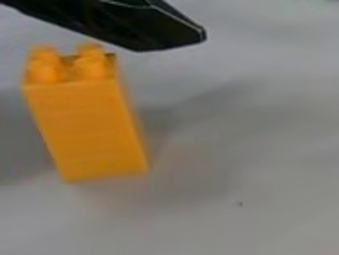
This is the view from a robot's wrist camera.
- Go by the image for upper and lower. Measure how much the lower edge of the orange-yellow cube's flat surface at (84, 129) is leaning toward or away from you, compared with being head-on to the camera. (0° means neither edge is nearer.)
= Away by 25 degrees
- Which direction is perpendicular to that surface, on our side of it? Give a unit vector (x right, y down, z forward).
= [-0.04, 0.42, -0.91]
